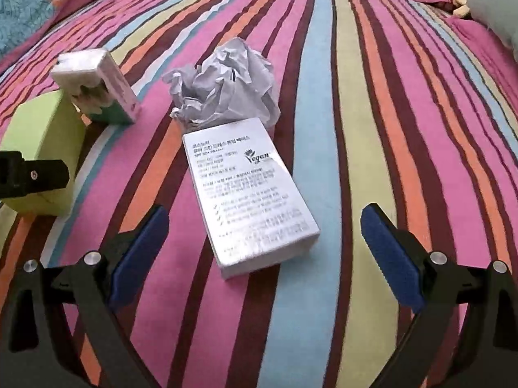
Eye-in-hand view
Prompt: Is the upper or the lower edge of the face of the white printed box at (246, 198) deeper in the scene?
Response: the upper edge

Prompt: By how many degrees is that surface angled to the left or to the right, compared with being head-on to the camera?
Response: to the left by 4 degrees

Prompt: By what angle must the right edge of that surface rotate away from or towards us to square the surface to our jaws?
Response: 0 degrees

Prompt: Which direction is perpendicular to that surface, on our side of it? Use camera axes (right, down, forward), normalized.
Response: [-0.02, -0.47, -0.88]

